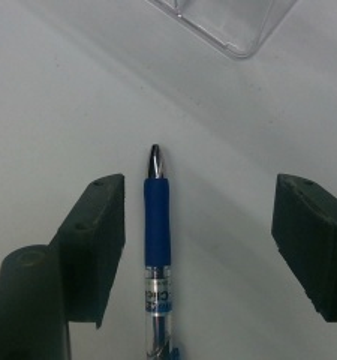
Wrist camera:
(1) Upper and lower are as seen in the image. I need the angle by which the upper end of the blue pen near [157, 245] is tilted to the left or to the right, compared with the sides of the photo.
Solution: 2 degrees left.
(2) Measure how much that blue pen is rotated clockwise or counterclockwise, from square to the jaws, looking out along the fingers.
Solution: 2 degrees CCW.
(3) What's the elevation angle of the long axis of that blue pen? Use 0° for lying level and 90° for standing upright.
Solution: 0 degrees.
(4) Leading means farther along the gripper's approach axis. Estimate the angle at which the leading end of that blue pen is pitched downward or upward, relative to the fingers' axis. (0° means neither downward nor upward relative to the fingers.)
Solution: 64 degrees up.
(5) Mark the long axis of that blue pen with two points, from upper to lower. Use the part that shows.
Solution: [155, 144] and [160, 359]
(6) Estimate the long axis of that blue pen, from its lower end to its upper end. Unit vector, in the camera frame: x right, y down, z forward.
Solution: x=-0.03, y=-0.99, z=0.14
